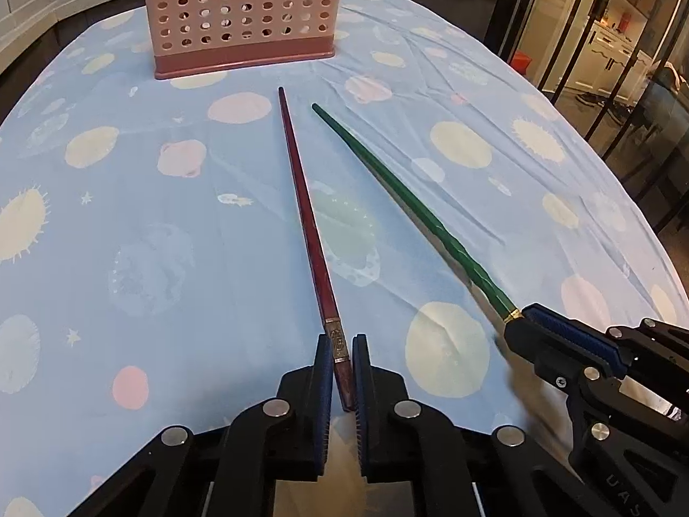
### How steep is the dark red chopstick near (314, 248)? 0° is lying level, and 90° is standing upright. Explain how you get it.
Ends: upper (279, 87); lower (353, 409)
Axis, lower to upper (right, down, forward): (-0.24, -0.83, 0.50)
Up: (0.13, -0.53, -0.84)
Result: 0°

